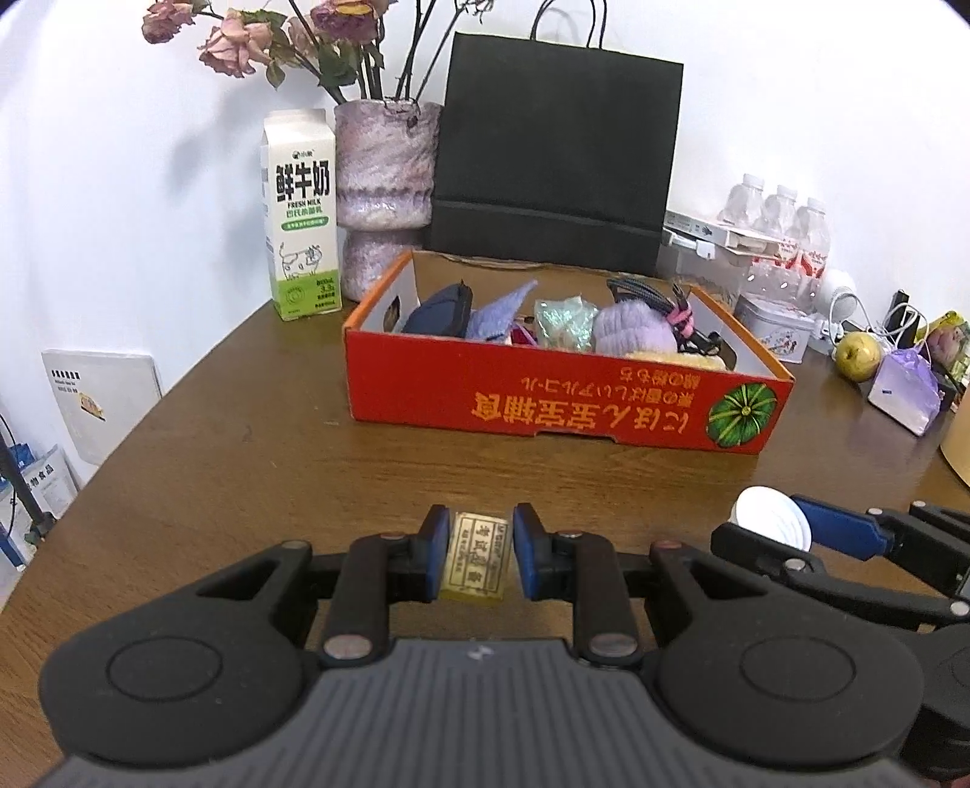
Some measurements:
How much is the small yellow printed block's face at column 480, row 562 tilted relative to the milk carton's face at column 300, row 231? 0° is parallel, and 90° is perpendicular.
72 degrees
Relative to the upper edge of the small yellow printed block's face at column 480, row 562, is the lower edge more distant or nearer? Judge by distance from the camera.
Nearer
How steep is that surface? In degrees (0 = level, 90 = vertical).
20 degrees
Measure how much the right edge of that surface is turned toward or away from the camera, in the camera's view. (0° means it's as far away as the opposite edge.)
6 degrees away
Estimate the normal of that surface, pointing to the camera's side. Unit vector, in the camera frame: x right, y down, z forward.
x=0.10, y=-0.62, z=-0.78
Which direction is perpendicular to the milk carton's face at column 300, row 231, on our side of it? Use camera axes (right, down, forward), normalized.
x=0.55, y=0.46, z=-0.70
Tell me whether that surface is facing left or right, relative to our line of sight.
Right
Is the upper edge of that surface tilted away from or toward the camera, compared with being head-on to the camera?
Toward
